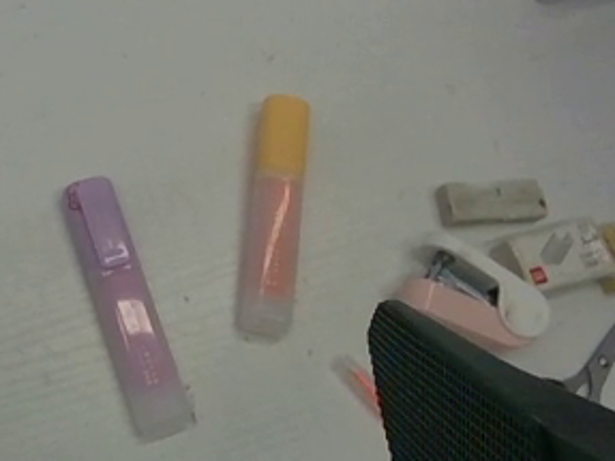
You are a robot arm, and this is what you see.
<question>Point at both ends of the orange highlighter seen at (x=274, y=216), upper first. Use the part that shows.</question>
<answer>(x=286, y=95) and (x=262, y=335)</answer>
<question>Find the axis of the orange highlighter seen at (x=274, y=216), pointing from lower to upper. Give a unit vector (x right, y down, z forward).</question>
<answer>[0.08, -0.94, 0.33]</answer>
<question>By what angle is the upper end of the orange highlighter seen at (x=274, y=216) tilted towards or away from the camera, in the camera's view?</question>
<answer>20° away</answer>
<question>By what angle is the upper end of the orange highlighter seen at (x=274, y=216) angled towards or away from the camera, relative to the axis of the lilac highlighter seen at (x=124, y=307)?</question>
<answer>10° away</answer>
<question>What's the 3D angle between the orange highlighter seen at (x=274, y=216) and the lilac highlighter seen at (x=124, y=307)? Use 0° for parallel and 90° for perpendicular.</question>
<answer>27°</answer>
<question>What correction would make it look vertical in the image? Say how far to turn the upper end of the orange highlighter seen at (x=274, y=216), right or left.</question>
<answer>turn it 6° left</answer>
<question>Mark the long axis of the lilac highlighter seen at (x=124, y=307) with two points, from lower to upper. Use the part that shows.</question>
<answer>(x=165, y=437) and (x=83, y=180)</answer>
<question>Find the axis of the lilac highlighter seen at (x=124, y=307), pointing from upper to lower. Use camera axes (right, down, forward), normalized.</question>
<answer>[0.34, 0.93, -0.15]</answer>
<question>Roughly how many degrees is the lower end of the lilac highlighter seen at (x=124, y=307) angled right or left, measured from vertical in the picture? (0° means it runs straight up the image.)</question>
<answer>18° right</answer>
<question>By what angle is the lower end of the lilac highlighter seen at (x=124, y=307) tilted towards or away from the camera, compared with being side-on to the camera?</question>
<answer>8° towards</answer>
